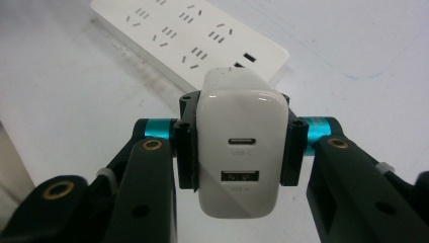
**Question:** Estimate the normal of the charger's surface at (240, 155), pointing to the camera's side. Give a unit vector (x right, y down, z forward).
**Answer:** [-0.04, 0.32, -0.95]

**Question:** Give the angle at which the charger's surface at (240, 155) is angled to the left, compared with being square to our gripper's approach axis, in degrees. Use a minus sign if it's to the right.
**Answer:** 3

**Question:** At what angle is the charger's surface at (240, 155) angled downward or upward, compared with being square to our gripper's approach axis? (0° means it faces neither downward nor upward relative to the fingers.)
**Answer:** Downward by 1 degree

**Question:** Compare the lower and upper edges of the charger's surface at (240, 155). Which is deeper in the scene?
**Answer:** The lower edge

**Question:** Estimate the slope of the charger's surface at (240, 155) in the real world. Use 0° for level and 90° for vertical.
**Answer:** 40 degrees

